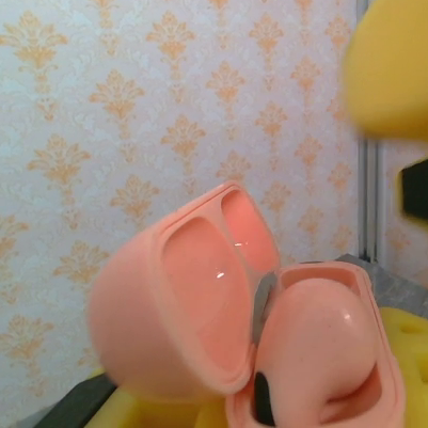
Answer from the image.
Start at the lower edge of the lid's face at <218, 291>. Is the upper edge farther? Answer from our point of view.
Yes

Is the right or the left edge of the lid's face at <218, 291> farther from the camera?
Right

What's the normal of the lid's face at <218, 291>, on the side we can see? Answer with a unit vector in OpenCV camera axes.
(0.81, -0.40, -0.43)

